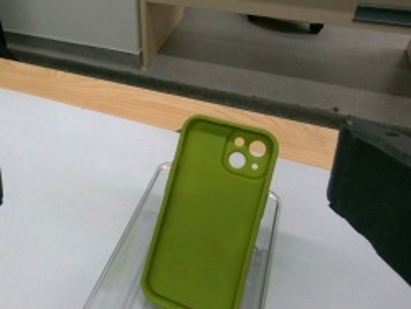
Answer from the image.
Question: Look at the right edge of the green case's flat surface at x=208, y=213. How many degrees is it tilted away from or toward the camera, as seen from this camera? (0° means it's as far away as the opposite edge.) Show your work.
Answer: Normal (right, down, forward): [-0.09, -0.07, -0.99]
Result: Toward the camera by 5°

